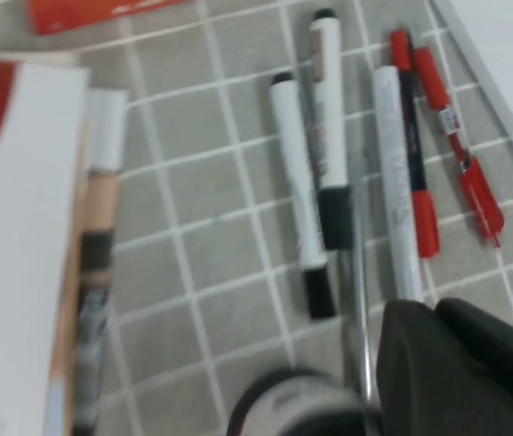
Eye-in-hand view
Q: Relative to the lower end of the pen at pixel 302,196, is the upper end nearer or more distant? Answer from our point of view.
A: More distant.
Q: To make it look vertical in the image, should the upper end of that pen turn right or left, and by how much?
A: Turn it right by 10°.
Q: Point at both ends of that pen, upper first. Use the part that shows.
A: 280,73 and 324,318
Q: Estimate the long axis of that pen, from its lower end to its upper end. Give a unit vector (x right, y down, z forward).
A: x=-0.16, y=-0.97, z=0.15
